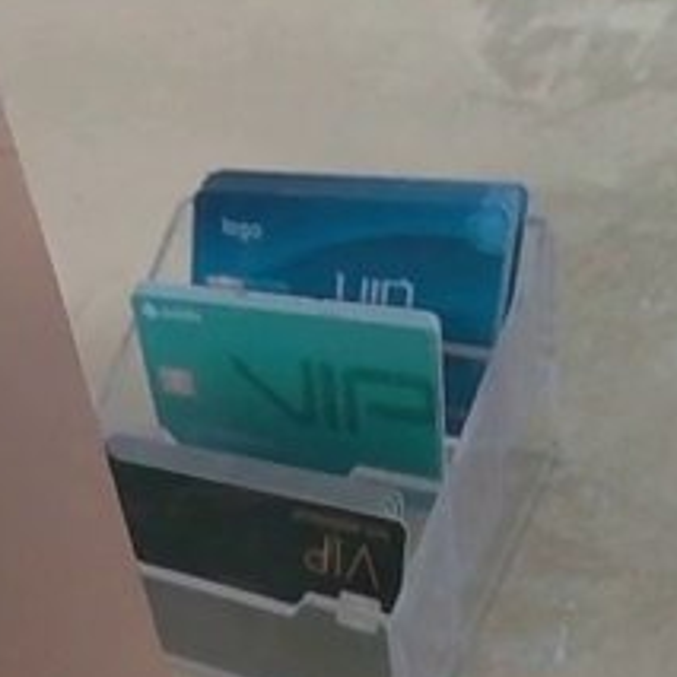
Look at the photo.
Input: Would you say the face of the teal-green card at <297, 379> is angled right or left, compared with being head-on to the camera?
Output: Left.
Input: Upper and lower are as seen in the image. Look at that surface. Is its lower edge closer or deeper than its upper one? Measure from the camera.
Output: Deeper.
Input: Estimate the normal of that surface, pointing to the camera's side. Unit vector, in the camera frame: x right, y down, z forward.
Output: (-0.43, 0.44, -0.78)
